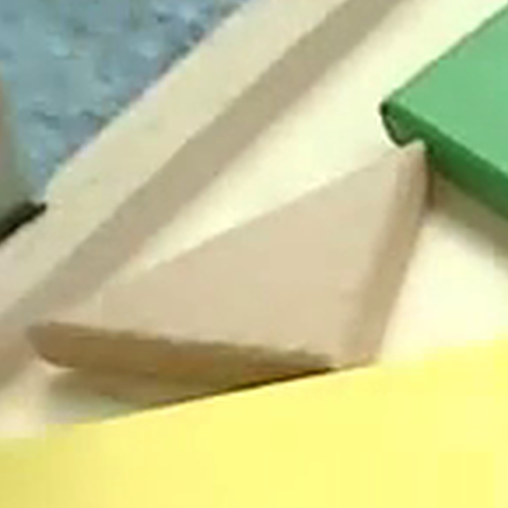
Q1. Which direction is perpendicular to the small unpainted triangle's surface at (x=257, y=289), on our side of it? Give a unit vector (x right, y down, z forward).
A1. (-0.23, -0.65, -0.72)

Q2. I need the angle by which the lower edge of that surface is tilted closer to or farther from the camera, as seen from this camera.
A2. 41° closer to the camera

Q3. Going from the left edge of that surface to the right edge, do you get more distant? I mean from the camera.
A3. No

